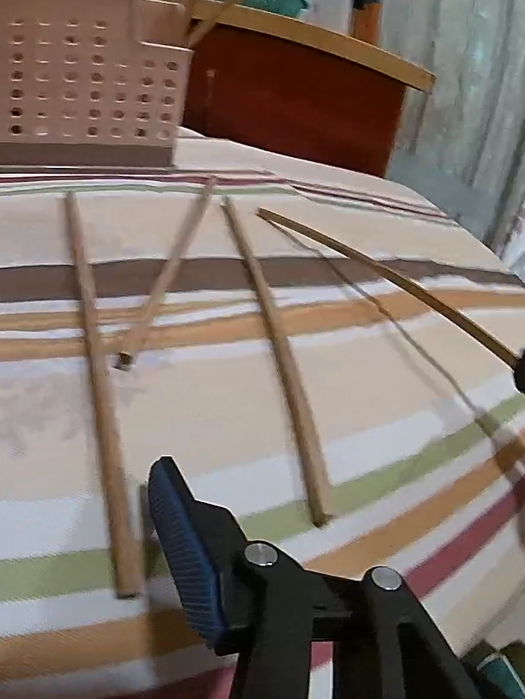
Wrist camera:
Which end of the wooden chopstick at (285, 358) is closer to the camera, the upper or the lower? the lower end
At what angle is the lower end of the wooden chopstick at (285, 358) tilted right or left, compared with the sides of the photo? right by 17 degrees
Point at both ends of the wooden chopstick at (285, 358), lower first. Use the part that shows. (324, 525) and (223, 198)
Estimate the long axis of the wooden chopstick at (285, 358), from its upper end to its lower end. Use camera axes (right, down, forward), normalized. x=0.19, y=0.66, z=-0.73
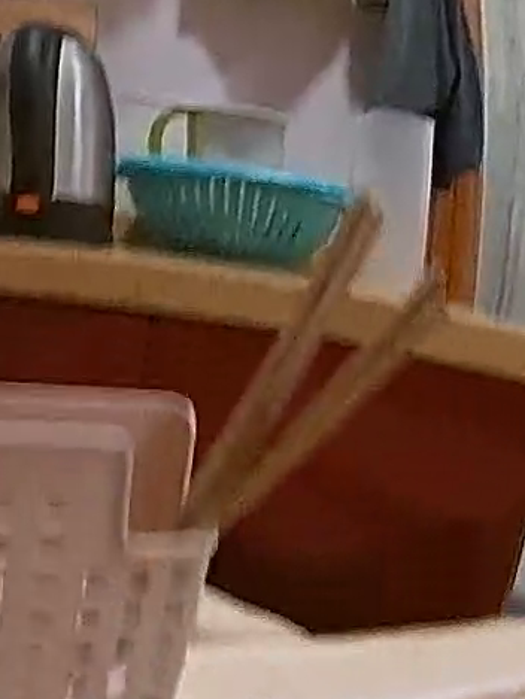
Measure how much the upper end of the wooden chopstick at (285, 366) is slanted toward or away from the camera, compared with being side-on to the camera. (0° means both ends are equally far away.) away from the camera by 2 degrees
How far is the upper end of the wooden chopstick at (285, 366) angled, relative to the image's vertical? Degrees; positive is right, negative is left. 29
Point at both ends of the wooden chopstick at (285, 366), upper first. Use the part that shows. (371, 199) and (187, 529)
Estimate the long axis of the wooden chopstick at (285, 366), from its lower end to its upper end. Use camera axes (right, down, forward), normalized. x=0.51, y=-0.86, z=0.03
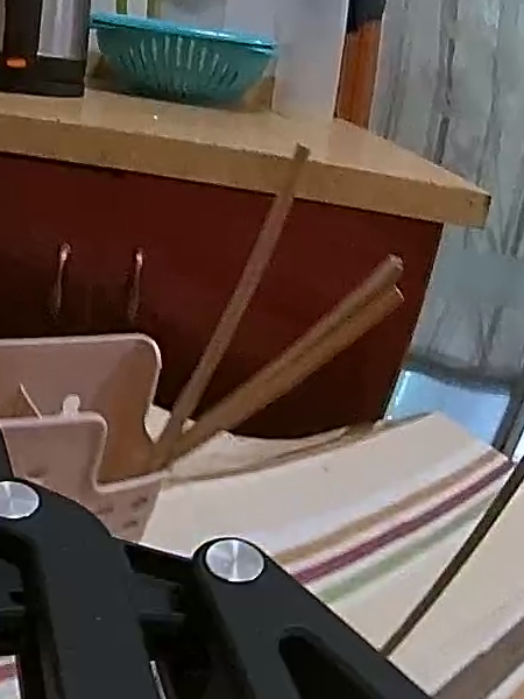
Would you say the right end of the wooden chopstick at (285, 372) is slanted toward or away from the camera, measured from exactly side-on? toward the camera
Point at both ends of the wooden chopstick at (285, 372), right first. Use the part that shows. (410, 272) and (152, 462)
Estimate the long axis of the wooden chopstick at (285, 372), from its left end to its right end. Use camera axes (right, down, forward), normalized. x=0.78, y=-0.55, z=-0.28
